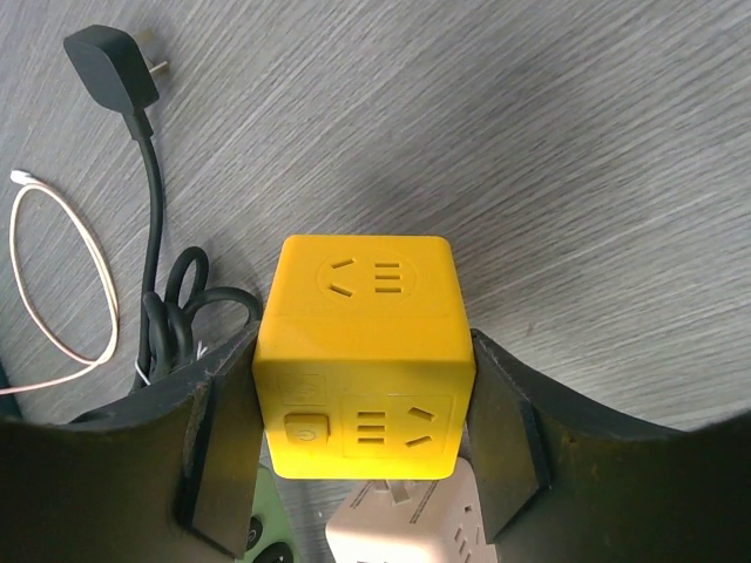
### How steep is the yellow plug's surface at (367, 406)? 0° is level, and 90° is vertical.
31°

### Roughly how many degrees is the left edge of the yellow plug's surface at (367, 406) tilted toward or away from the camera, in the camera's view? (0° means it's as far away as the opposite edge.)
2° away from the camera

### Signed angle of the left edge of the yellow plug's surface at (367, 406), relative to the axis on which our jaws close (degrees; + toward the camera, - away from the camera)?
0

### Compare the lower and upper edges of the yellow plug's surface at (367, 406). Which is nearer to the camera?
The upper edge

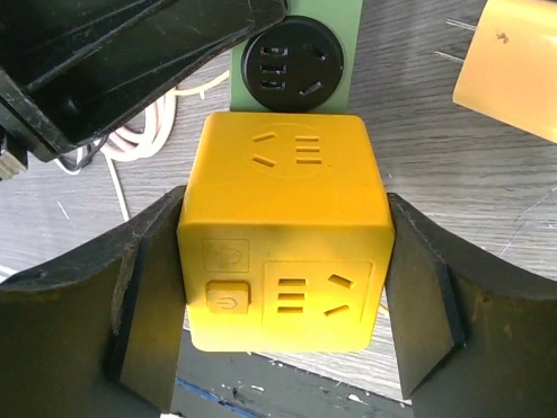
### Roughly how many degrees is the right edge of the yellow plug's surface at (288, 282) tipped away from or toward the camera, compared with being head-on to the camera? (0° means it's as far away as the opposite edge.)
3° away from the camera

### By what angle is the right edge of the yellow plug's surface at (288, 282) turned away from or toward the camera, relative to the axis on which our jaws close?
4° away from the camera

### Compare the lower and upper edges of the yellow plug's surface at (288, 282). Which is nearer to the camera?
The upper edge

